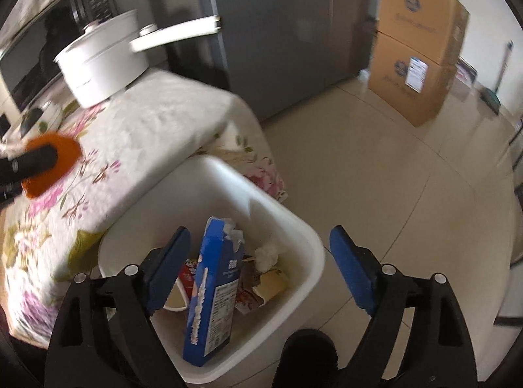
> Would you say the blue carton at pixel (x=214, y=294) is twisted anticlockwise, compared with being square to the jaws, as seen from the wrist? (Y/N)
N
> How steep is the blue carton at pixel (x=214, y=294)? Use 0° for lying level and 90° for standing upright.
15°
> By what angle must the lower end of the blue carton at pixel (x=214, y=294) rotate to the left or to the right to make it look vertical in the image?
turn it 10° to the right
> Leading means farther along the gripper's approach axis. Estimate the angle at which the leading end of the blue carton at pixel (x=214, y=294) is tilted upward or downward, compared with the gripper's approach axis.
57° upward
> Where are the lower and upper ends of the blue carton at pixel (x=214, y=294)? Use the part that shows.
(x=203, y=367) and (x=229, y=219)
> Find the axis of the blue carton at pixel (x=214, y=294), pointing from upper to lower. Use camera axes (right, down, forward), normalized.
[-0.18, 0.96, -0.22]
